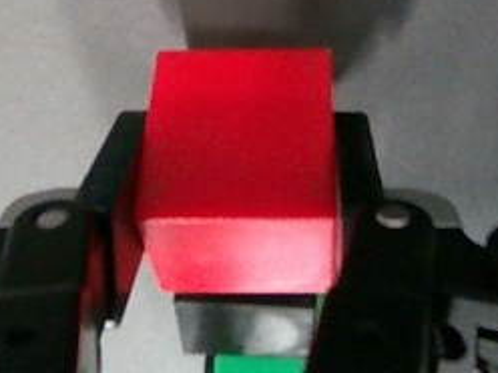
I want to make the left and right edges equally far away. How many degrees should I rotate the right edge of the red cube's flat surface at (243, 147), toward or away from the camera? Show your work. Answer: Normal (right, down, forward): (-0.07, -0.35, -0.93)
Result: Turn it away from the camera by 5°.
